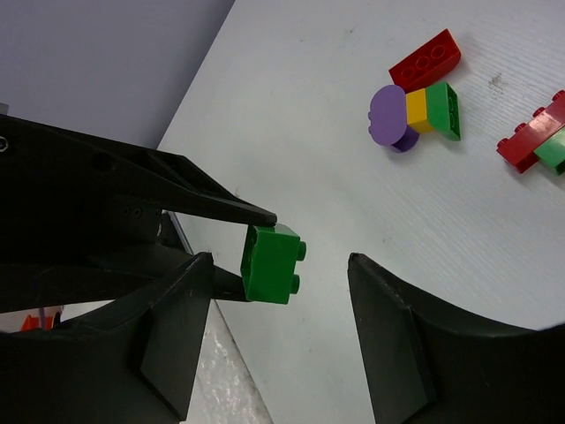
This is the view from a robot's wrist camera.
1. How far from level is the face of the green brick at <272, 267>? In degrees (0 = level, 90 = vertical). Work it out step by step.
Normal (right, down, forward): x=0.12, y=0.05, z=-0.99
Up: x=-0.67, y=-0.14, z=-0.73
Result: 50°
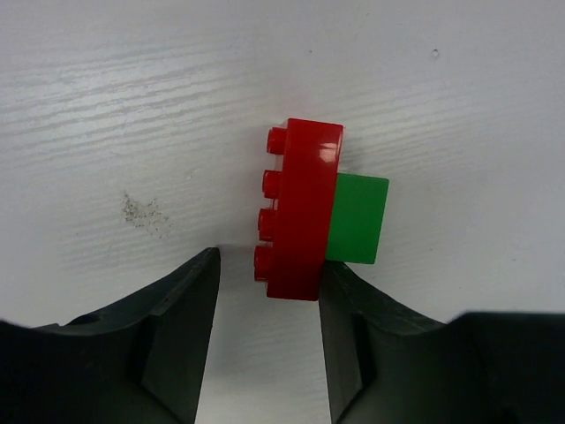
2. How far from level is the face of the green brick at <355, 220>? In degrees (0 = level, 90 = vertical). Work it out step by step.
Normal (right, down, forward): x=0.07, y=0.16, z=-0.98
Up: x=0.11, y=0.18, z=-0.98
Result: 3°
